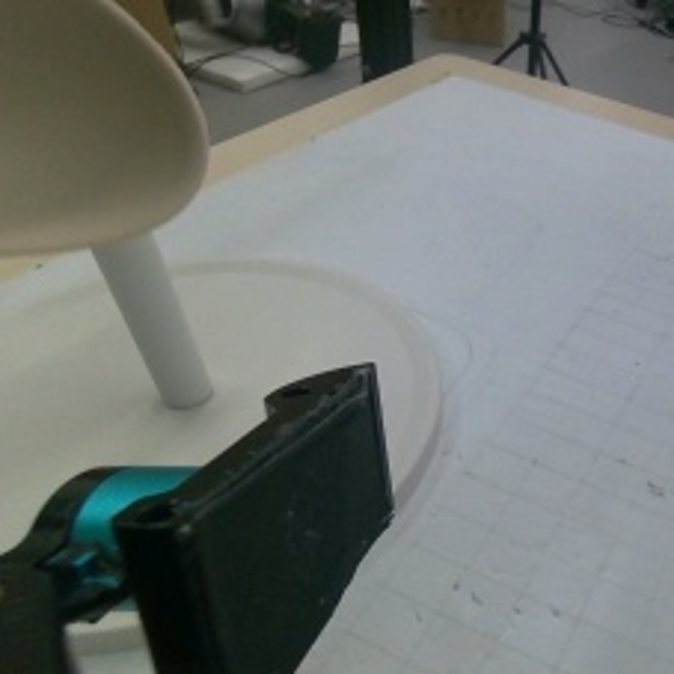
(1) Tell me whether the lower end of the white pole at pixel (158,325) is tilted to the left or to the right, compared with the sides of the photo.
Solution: To the right
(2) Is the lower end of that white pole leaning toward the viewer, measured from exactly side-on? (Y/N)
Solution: N
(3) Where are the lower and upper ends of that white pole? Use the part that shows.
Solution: (194,406) and (119,240)
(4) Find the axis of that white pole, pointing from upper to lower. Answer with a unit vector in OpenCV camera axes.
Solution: (0.16, 0.78, 0.60)
